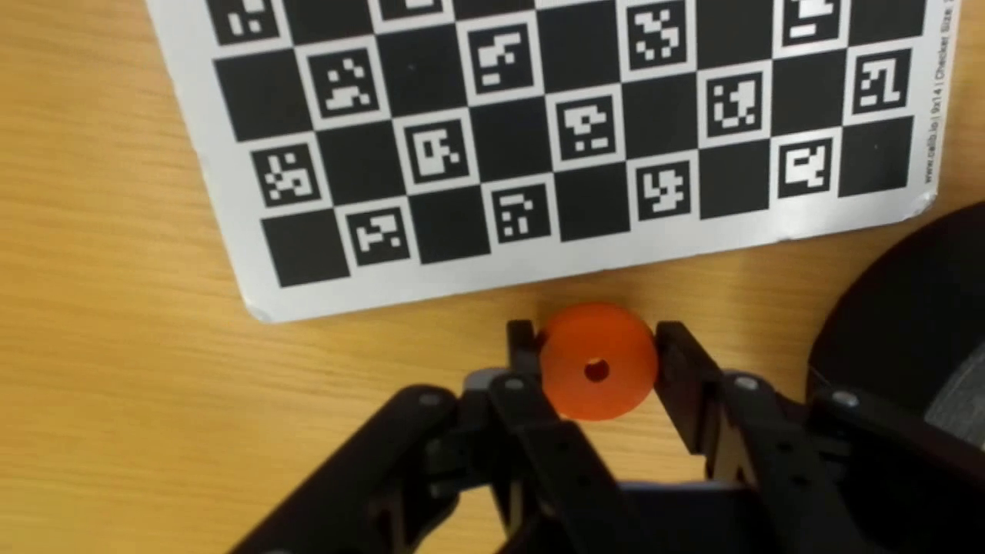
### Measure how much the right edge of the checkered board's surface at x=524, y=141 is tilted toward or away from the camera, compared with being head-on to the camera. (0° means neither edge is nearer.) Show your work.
Normal (right, down, forward): [0.07, 0.32, -0.95]
Result: away by 7 degrees

